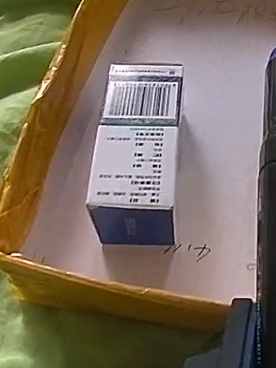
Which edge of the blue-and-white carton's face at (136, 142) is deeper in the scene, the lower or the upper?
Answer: upper
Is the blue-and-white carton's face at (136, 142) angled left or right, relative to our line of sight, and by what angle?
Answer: 7° left
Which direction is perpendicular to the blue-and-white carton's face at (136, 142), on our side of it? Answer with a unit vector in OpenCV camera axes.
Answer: x=-0.10, y=-0.51, z=-0.85
